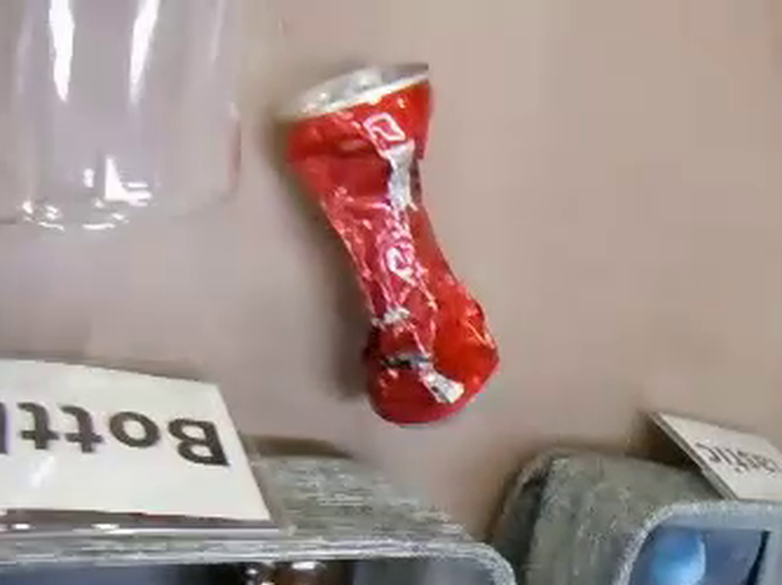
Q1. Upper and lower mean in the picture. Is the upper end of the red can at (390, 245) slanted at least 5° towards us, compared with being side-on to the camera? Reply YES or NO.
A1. YES

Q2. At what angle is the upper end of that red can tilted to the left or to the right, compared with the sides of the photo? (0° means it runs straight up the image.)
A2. to the left by 19°

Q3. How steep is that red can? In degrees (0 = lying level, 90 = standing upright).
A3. 1°

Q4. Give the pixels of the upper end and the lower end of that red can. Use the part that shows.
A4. (337, 76) and (450, 413)

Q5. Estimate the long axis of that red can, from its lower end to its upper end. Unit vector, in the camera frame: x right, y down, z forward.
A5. x=-0.33, y=-0.87, z=-0.36

